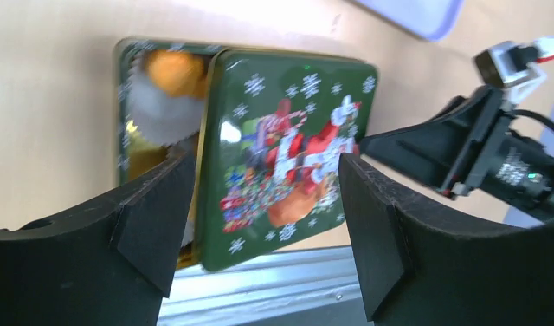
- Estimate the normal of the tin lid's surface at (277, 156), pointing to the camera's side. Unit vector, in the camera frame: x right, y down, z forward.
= (0.55, 0.39, -0.74)
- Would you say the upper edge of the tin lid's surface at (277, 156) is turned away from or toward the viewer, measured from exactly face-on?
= toward
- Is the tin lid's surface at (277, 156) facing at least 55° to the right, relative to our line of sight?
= no
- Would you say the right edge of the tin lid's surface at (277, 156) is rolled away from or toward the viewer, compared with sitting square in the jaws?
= away
